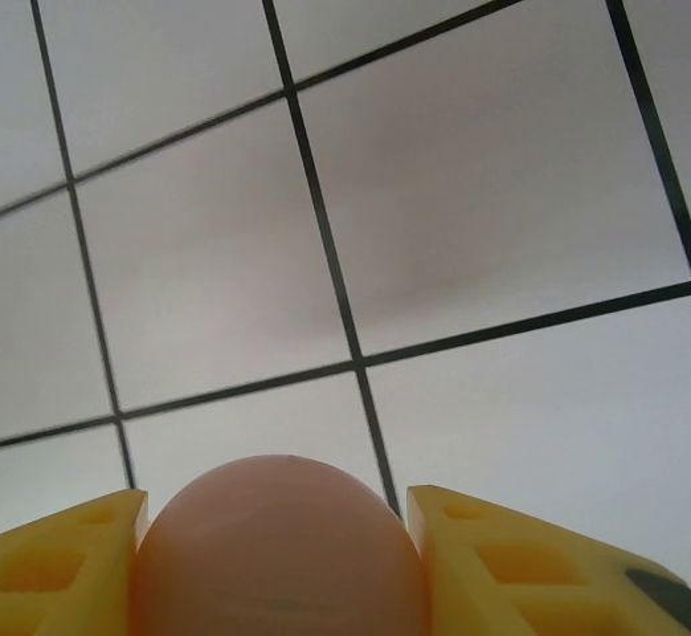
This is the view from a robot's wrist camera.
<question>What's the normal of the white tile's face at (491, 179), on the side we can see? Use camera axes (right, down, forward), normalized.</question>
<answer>[-0.20, -0.02, -0.98]</answer>
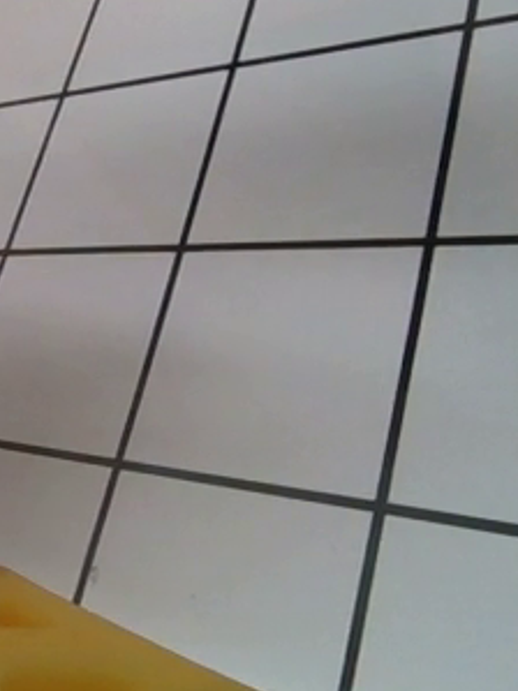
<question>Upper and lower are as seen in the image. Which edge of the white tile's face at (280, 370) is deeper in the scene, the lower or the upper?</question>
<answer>Upper</answer>
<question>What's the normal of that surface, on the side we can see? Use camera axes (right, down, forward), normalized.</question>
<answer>[-0.36, -0.44, -0.82]</answer>
